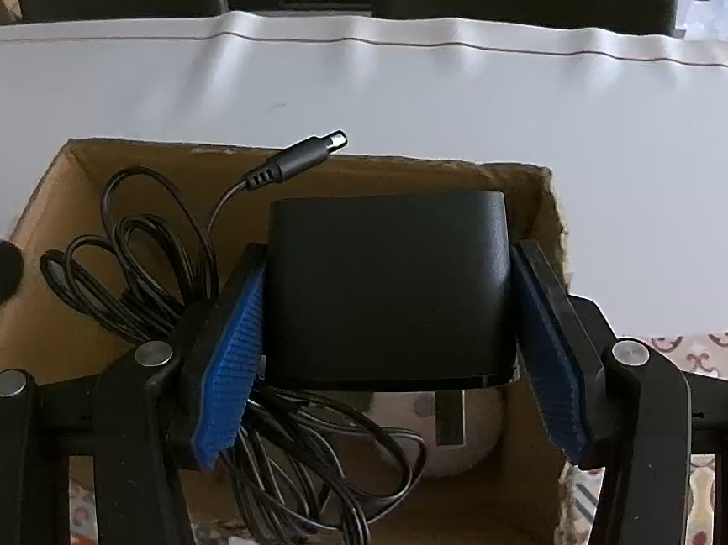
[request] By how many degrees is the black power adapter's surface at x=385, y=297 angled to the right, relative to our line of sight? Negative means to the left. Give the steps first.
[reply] Normal (right, down, forward): [-0.10, -0.02, -0.99]
Result: -4
